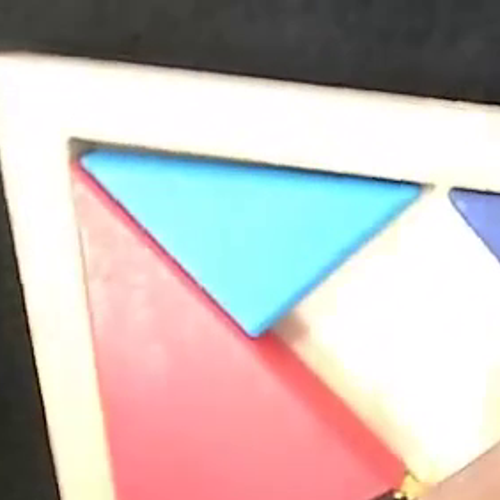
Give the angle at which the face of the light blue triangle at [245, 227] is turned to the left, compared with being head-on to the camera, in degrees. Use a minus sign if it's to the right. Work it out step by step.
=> Normal (right, down, forward): (-0.25, 0.24, -0.94)
Result: 15
